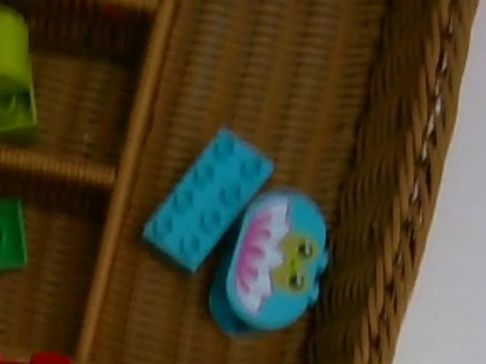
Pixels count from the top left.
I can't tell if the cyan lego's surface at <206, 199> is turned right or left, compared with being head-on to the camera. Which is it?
Right
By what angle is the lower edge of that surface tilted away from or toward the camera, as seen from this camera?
18 degrees toward
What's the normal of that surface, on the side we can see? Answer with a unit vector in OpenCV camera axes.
x=0.21, y=-0.32, z=-0.92
